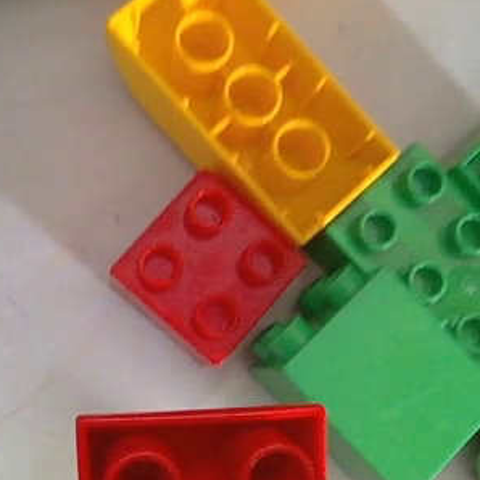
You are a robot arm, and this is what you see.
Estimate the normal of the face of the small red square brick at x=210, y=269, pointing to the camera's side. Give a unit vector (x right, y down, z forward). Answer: (0.20, -0.15, -0.97)
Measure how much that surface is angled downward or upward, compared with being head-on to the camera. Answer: upward by 6 degrees
